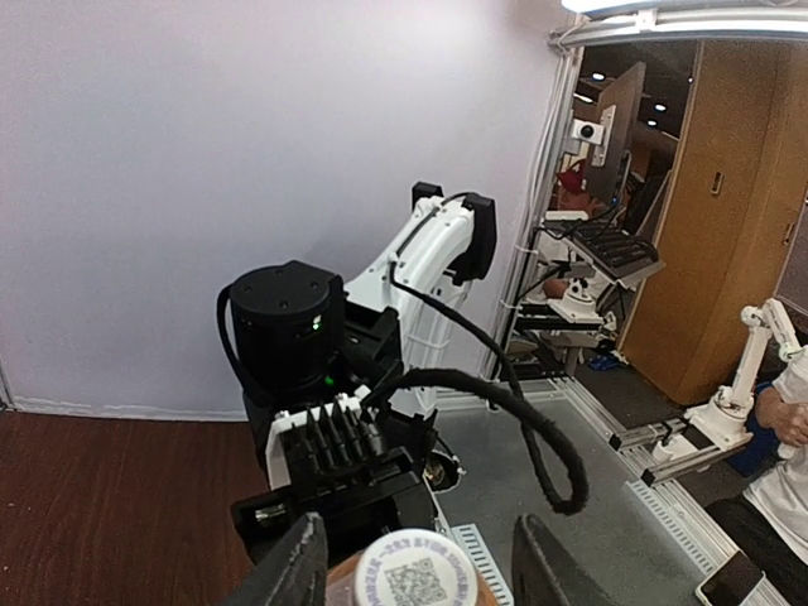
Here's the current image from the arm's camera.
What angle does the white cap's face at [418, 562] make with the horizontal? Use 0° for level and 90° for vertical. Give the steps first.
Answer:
Normal (right, down, forward): x=0.06, y=-0.77, z=-0.63
Up: x=0.15, y=-0.91, z=-0.39
Result: 17 degrees
